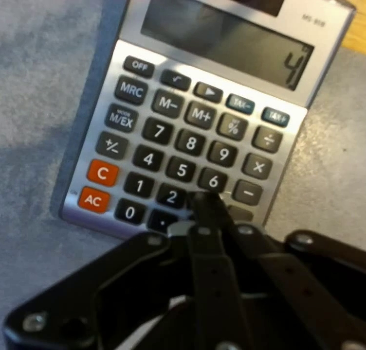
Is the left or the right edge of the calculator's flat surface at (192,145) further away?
right
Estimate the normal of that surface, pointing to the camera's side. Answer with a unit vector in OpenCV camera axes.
x=0.19, y=0.09, z=-0.98
